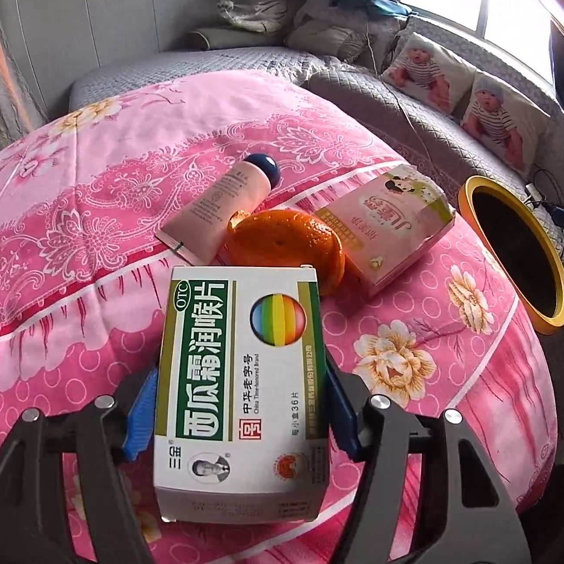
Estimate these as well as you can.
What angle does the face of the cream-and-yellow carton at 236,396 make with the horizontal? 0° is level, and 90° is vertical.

2 degrees

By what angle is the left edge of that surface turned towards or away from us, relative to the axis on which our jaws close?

away from us by 1 degree

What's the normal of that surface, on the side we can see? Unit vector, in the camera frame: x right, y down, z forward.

(0.12, -0.51, -0.85)

